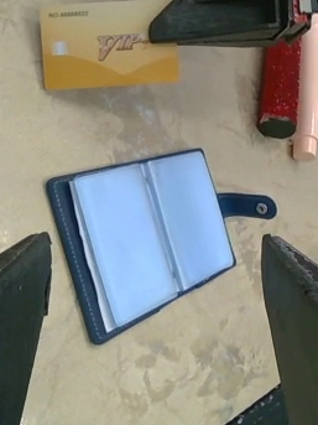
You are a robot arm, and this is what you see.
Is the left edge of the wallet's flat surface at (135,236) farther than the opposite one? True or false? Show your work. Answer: Normal (right, down, forward): [0.70, -0.19, -0.69]
Result: false
